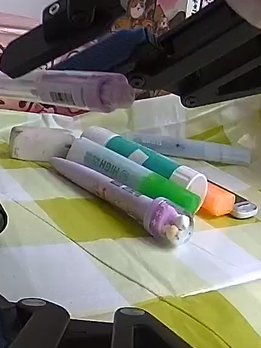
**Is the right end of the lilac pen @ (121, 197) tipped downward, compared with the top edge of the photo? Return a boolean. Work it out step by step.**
Ends: right (189, 236); left (50, 158)
Result: True

